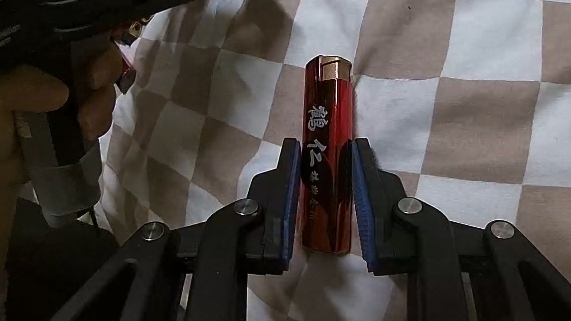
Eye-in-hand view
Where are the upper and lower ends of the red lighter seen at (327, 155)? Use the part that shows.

(329, 56) and (325, 253)

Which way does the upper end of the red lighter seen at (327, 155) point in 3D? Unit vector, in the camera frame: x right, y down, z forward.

x=0.04, y=-1.00, z=0.02

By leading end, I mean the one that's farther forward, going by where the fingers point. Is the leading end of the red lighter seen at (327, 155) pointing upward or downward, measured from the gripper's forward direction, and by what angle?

57° up

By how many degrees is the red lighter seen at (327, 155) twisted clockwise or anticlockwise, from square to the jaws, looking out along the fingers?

1° clockwise

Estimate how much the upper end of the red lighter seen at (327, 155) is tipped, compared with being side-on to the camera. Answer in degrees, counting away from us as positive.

3

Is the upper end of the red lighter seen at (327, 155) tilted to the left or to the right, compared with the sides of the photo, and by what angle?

1° right

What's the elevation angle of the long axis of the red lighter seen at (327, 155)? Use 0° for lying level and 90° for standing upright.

2°

